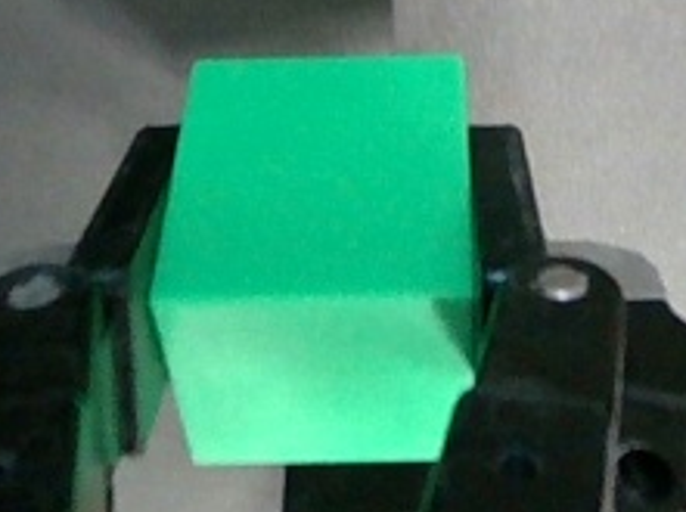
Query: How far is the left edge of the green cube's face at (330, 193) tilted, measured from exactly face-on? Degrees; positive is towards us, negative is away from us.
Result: -4
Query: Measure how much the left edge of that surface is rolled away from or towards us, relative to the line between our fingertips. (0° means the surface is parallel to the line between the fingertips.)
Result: 1 deg towards
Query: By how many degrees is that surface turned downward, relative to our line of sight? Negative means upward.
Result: -34
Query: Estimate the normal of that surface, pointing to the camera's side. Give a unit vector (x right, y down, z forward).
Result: x=-0.04, y=-0.52, z=-0.85
